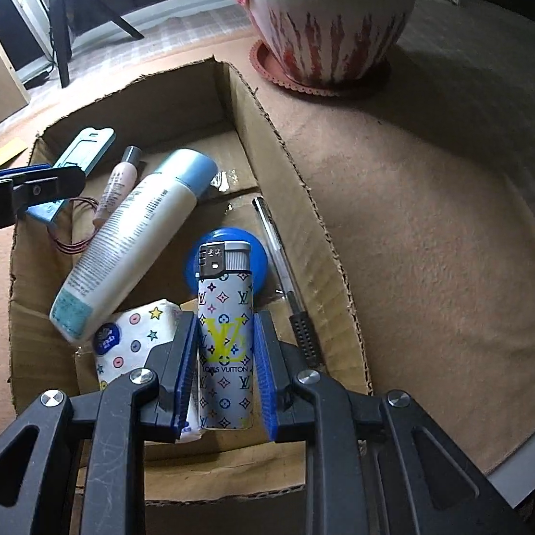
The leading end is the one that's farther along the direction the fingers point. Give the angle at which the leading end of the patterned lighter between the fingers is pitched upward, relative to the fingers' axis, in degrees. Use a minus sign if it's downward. 54
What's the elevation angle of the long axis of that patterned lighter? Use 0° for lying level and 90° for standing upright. 3°
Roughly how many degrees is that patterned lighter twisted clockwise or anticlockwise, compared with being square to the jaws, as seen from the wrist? 0°
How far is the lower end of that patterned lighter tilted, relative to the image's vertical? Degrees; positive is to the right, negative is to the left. 0
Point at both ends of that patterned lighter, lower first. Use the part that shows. (226,429) and (225,241)
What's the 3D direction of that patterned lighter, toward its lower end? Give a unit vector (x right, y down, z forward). (0.05, 0.96, -0.29)
